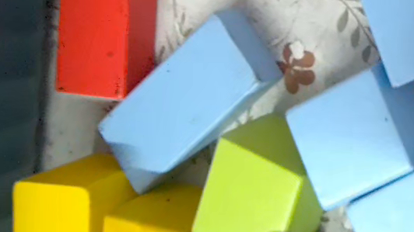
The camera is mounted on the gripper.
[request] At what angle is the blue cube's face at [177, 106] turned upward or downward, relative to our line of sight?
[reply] 12 degrees down
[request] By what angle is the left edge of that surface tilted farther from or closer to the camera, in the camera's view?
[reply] 38 degrees farther
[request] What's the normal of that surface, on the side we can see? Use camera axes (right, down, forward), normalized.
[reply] x=-0.57, y=0.19, z=-0.80
